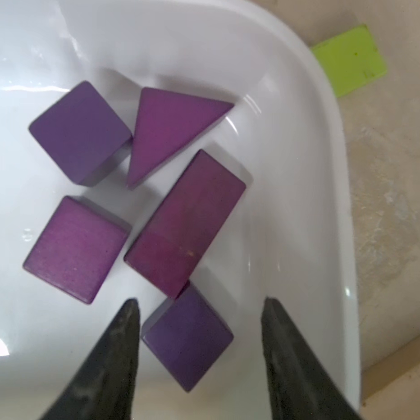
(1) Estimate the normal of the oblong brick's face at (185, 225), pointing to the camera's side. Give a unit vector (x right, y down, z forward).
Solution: [0.16, 0.03, -0.99]
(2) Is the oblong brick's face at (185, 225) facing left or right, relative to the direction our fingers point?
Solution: right
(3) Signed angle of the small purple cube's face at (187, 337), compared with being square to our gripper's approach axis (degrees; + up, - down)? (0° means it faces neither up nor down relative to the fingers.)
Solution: 36
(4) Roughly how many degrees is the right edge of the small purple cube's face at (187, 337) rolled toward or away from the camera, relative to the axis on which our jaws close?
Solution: 5 deg away
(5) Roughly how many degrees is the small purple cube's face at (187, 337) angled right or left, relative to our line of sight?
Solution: 3 deg right
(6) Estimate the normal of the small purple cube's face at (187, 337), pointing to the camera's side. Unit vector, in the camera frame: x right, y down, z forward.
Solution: [0.11, 0.01, -0.99]
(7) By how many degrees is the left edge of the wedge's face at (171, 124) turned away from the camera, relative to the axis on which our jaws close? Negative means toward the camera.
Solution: -8
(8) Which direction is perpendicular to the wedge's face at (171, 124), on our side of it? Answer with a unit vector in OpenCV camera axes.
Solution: [0.15, 0.01, -0.99]
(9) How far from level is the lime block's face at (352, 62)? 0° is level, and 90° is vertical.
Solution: 3 deg
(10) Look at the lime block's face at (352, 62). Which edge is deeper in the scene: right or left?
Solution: right
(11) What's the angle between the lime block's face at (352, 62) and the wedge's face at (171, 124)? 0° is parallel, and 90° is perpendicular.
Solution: 2 deg
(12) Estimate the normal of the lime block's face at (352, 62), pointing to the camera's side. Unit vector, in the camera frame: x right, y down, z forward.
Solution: [0.13, 0.05, -0.99]
